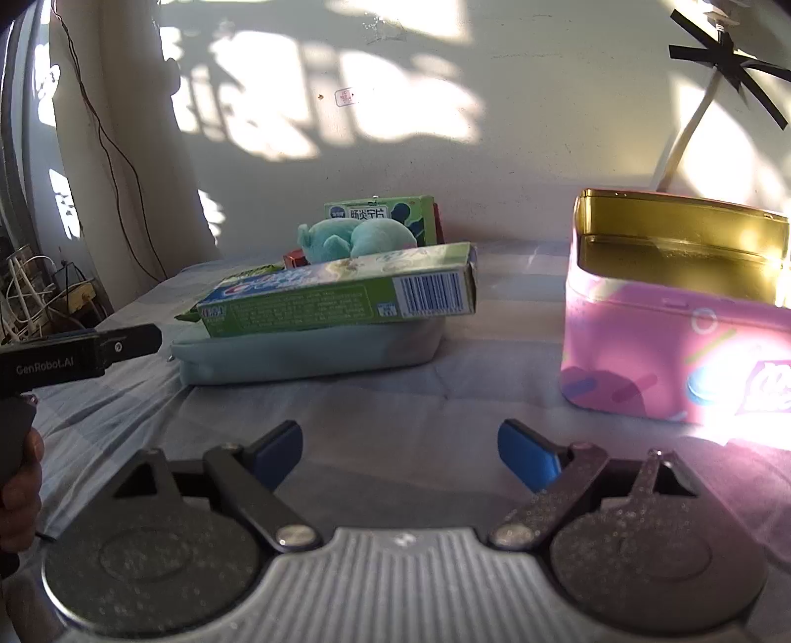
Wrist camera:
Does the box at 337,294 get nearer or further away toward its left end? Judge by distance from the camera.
further away

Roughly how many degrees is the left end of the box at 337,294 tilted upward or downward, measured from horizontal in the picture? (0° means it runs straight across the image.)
8° down

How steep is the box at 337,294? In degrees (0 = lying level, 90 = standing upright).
2°

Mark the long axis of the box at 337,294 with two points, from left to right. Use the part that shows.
198,316 and 478,278

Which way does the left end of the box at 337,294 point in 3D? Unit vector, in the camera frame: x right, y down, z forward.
(-0.96, 0.09, 0.26)

